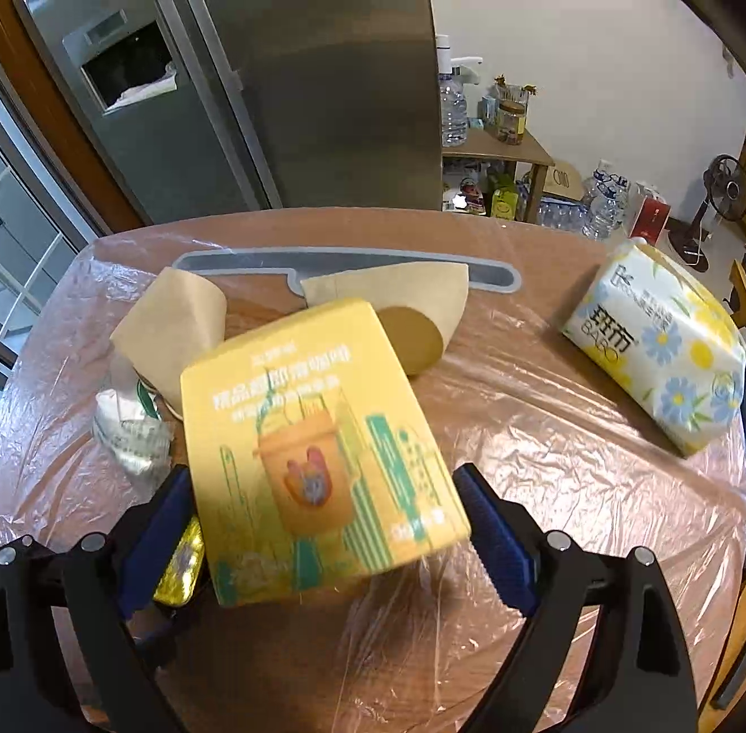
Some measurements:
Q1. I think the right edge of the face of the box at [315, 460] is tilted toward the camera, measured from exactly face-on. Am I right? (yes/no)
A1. yes

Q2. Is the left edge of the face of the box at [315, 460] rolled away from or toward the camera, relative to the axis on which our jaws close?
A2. away

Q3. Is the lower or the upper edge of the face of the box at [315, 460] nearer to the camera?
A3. lower

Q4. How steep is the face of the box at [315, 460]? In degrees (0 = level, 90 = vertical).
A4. 4 degrees

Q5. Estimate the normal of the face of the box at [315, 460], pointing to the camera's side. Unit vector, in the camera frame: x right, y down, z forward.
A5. [-0.08, -0.41, -0.91]

